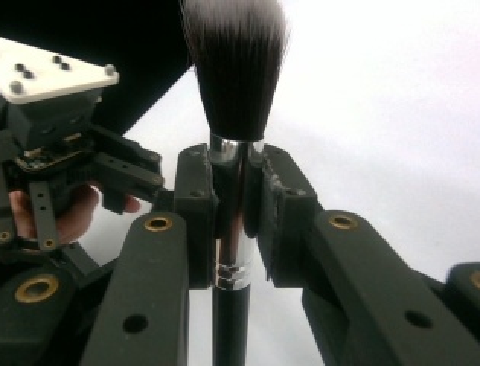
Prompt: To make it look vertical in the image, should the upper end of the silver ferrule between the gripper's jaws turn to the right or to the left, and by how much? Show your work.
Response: Ends: upper (234, 135); lower (233, 289)
Result: Turn it left by 1°

